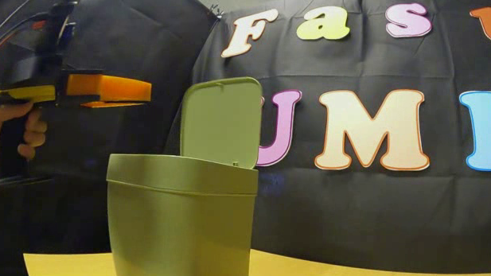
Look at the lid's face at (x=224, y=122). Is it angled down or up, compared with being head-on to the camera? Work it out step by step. Normal (right, down, forward): [-0.49, -0.14, -0.86]
Result: Up
